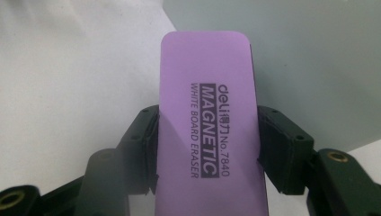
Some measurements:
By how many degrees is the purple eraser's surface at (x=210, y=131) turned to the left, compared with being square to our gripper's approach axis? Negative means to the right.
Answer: 2
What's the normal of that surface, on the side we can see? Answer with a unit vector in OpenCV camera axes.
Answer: [-0.02, -0.25, -0.97]
